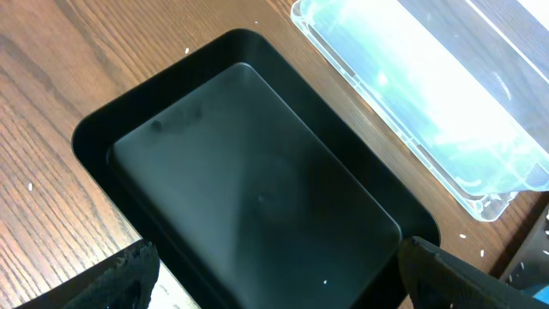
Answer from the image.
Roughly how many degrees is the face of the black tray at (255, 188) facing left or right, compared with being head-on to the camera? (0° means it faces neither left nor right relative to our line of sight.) 7 degrees right
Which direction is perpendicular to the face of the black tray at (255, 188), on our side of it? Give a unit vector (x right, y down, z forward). x=0.18, y=-0.29, z=-0.94
